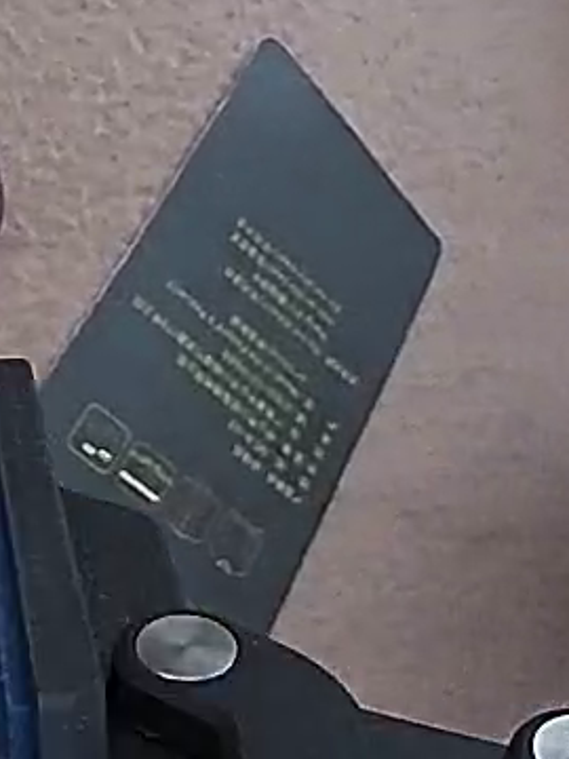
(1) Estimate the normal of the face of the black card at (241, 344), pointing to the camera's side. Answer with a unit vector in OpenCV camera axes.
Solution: x=0.59, y=-0.20, z=-0.78
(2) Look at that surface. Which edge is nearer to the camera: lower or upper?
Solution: Lower
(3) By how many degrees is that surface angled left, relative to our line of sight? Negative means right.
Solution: -36
